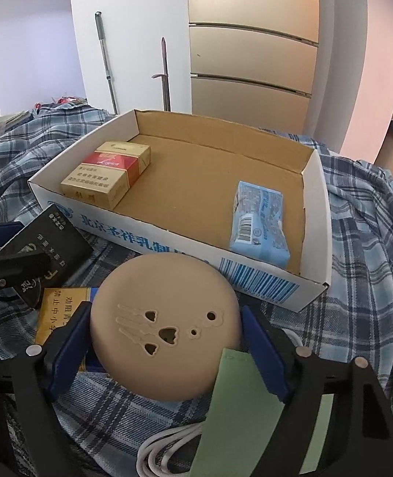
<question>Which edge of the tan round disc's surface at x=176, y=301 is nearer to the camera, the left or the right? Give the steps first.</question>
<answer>Normal (right, down, forward): x=0.22, y=-0.63, z=-0.74
Result: left</answer>
